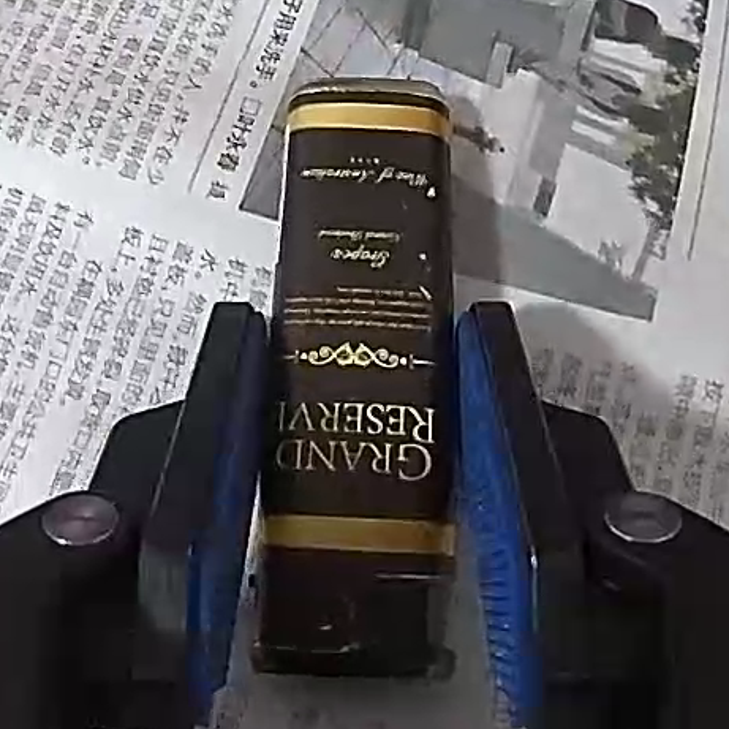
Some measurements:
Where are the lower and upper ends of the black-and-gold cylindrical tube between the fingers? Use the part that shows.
(344, 675) and (375, 80)
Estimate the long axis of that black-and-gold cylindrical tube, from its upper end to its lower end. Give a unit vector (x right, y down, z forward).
(-0.05, 0.97, -0.23)
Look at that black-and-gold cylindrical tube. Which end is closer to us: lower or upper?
lower
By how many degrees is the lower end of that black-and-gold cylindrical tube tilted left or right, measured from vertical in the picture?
left by 3°
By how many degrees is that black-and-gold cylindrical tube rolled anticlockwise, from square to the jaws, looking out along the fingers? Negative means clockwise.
-4
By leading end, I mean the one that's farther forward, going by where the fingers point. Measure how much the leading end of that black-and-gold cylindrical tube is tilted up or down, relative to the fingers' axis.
up by 46°
